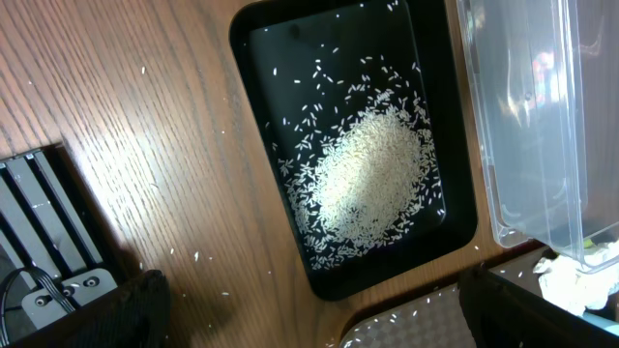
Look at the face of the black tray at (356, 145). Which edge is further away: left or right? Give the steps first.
Normal (right, down, forward): x=0.22, y=0.20, z=-0.95
Result: Right.
